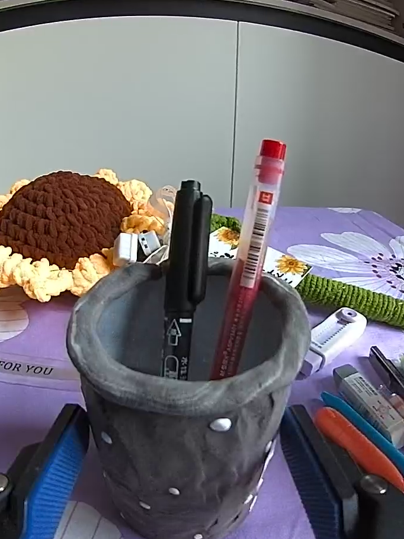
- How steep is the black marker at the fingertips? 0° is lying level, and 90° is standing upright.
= 69 degrees.
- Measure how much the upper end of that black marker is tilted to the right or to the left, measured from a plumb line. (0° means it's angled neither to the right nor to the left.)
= 5 degrees to the right.
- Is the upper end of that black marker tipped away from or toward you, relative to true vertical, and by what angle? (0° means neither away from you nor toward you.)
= 20 degrees away from me.
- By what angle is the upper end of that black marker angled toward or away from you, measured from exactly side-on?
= 10 degrees toward me.
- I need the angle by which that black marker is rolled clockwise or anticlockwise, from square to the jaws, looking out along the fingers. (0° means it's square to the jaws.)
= 5 degrees clockwise.
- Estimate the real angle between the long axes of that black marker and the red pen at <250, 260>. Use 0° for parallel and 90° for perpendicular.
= 6 degrees.
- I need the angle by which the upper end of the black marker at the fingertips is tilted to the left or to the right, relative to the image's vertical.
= 6 degrees to the right.
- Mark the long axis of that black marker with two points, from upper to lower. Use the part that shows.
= <194, 180> and <173, 379>
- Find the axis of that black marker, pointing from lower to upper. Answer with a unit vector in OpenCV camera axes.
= [0.11, -0.99, -0.13]
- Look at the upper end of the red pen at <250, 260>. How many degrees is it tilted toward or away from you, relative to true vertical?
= 17 degrees away from me.
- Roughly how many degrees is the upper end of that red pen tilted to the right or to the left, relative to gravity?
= 7 degrees to the right.
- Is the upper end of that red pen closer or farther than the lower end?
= Closer.
